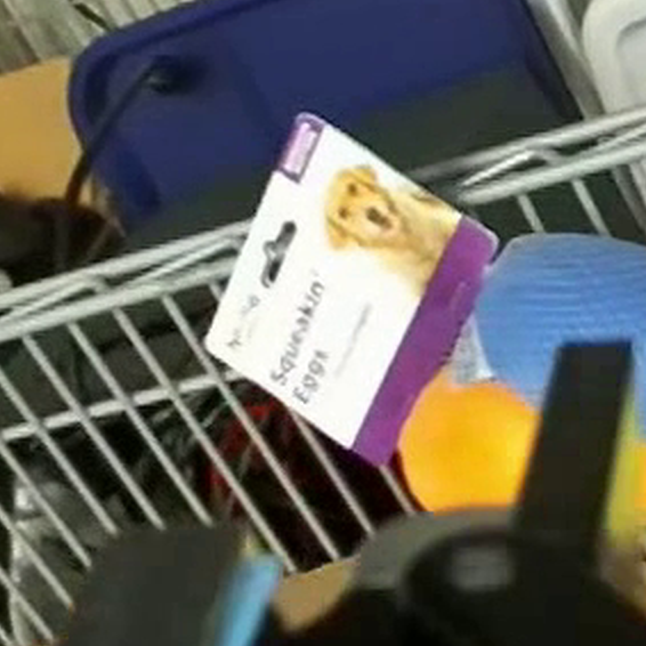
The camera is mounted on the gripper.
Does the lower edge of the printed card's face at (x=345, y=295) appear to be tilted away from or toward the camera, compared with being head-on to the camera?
Away
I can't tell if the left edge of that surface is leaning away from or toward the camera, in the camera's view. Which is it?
Away
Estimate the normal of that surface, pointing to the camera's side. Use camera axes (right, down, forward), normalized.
(-0.53, 0.36, -0.77)
